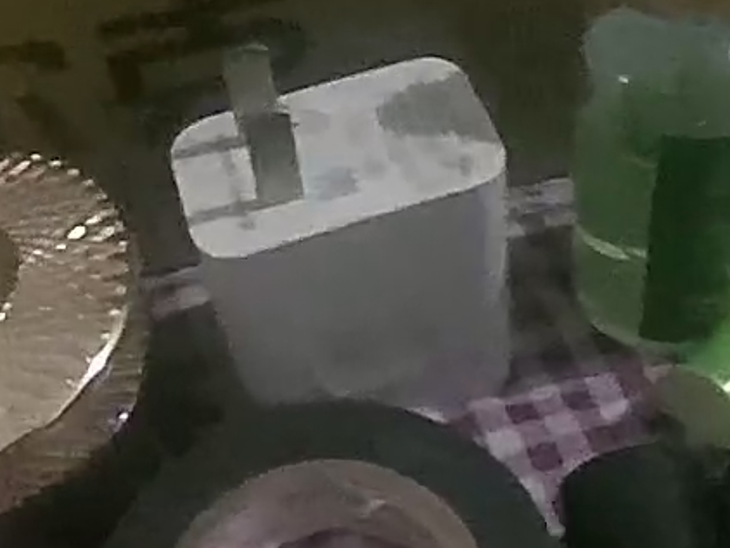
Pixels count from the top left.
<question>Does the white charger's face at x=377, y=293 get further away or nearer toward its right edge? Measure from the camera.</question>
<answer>further away</answer>
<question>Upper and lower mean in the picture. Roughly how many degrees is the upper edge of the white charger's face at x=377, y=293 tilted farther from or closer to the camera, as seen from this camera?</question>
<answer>closer to the camera by 47°</answer>
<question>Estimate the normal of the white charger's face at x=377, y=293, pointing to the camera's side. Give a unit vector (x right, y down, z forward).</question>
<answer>[0.27, 0.69, -0.67]</answer>
